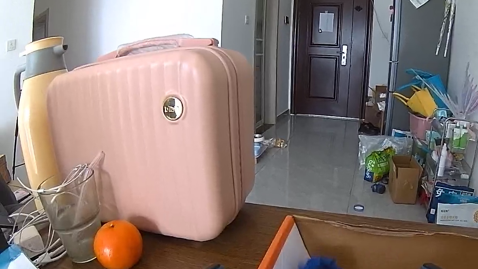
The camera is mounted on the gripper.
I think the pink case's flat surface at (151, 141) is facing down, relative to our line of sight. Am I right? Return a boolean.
true

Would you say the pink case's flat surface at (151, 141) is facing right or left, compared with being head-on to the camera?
left

